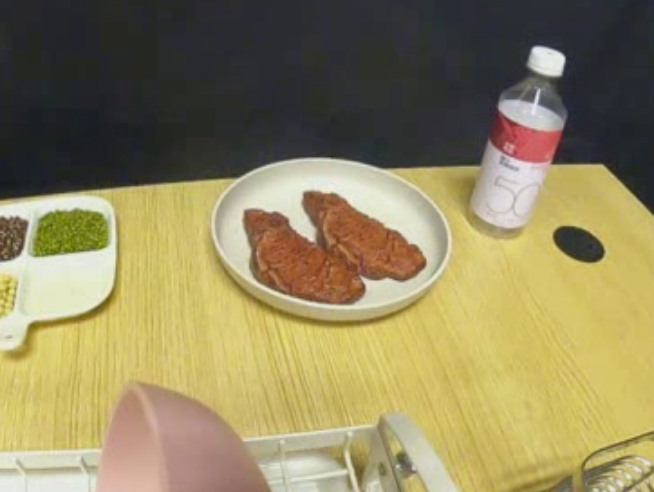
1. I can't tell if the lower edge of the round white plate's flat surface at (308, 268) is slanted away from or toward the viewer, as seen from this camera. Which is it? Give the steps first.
Normal (right, down, forward): (0.08, -0.76, -0.64)
Result: toward
